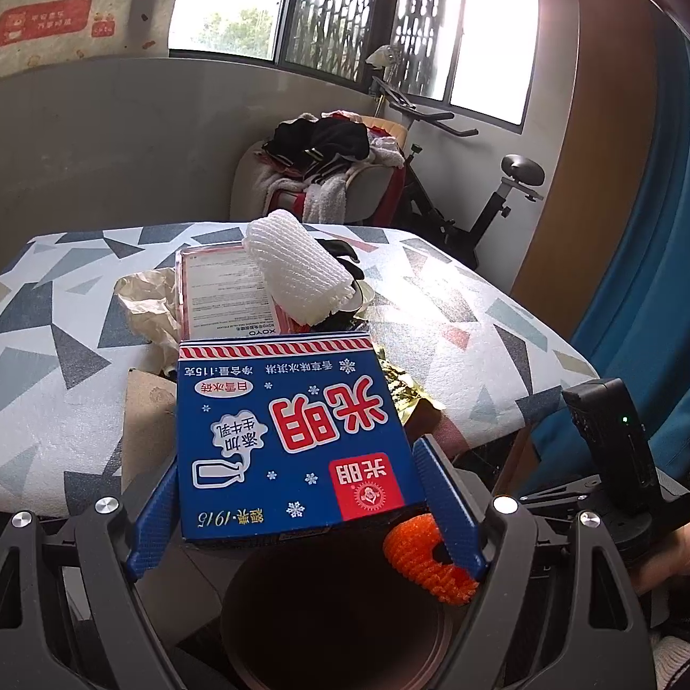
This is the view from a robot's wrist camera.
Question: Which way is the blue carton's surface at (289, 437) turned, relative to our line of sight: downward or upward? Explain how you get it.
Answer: Normal (right, down, forward): (0.25, -0.64, -0.73)
Result: up

